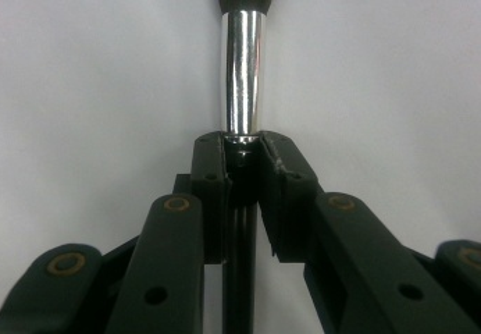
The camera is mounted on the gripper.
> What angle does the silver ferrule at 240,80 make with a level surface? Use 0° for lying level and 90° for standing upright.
2°
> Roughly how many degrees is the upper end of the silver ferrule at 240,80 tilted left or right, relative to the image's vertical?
3° right
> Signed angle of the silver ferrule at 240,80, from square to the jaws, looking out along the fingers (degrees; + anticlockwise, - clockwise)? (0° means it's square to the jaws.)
-2
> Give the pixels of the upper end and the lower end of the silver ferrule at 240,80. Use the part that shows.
244,11 and 237,142
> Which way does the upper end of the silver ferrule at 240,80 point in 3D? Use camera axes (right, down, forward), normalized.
x=0.06, y=-0.98, z=-0.19
